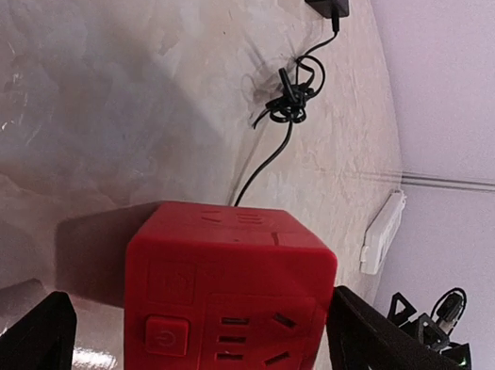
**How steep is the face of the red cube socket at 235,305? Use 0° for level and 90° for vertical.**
50°.

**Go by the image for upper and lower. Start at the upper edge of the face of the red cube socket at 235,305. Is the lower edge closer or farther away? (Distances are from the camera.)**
Farther away.

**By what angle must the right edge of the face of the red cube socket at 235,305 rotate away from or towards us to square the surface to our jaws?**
Turn it away from us by 1°.

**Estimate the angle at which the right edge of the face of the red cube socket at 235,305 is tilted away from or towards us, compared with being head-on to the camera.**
Away by 6°.

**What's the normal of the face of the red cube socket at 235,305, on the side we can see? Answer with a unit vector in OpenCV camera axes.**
[0.13, 0.09, -0.99]

